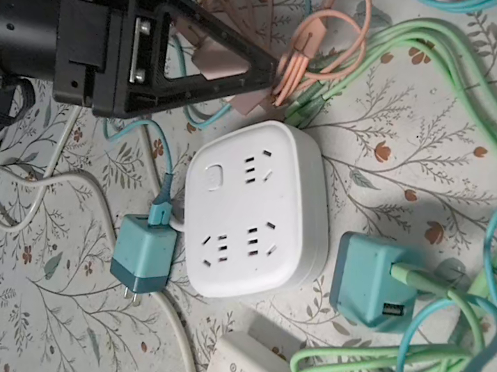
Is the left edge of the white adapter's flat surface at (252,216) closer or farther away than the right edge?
Farther away
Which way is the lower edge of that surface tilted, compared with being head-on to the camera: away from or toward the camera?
Toward
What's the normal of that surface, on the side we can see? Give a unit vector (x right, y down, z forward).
[-0.68, -0.16, -0.71]
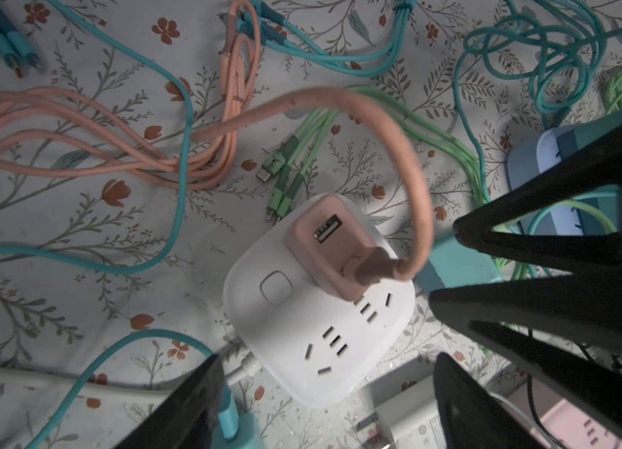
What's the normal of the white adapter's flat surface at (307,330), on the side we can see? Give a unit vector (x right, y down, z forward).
[0.17, -0.12, -0.98]
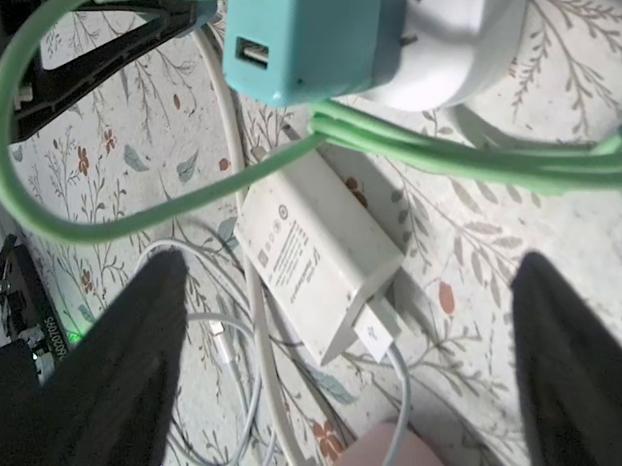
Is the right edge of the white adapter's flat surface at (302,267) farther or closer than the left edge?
Closer
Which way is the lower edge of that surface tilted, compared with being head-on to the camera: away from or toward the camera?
Away
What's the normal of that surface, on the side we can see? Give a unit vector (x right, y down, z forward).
[-0.71, 0.29, -0.64]
